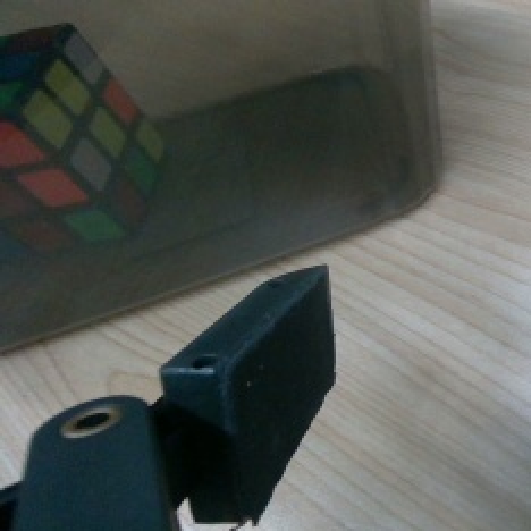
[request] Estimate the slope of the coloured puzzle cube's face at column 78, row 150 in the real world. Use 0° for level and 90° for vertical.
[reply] 87 degrees.
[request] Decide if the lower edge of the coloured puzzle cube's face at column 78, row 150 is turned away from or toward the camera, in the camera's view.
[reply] Away.
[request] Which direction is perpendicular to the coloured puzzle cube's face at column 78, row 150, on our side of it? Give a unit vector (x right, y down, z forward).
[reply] x=0.16, y=0.72, z=-0.68
